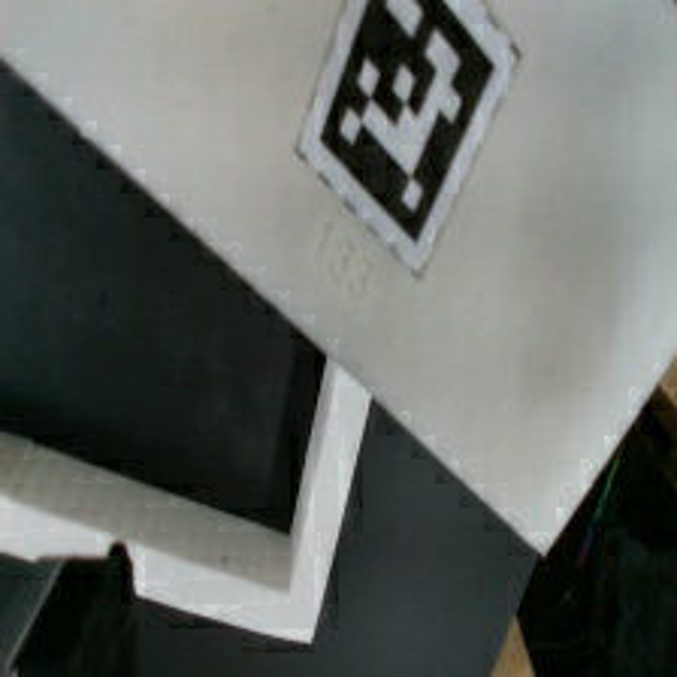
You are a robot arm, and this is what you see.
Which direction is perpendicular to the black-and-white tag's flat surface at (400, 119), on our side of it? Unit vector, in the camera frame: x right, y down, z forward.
x=0.03, y=0.52, z=-0.85
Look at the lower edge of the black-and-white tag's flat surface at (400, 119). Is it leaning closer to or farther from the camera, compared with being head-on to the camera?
farther
